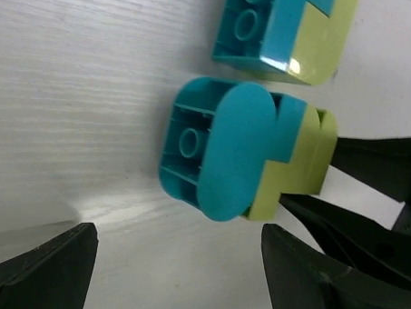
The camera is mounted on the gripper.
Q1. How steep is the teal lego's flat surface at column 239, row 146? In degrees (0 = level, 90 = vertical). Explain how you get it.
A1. Normal (right, down, forward): (0.61, 0.23, -0.76)
Up: (0.62, 0.24, -0.75)
Result: 1°

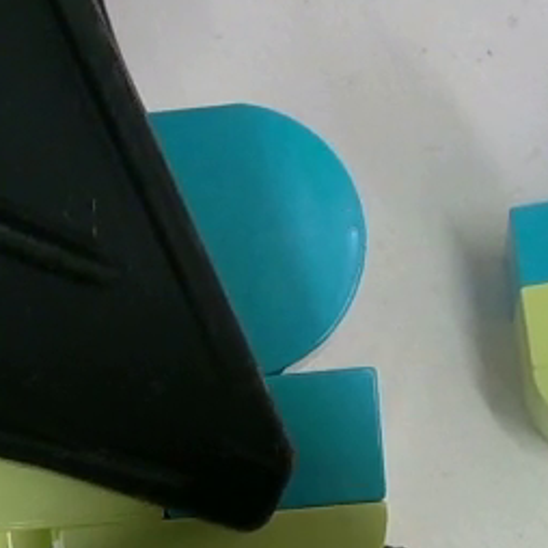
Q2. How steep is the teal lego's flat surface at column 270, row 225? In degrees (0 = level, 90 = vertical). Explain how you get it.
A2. Normal (right, down, forward): (0.00, -0.22, -0.98)
Up: (-0.21, -0.31, -0.93)
Result: 14°

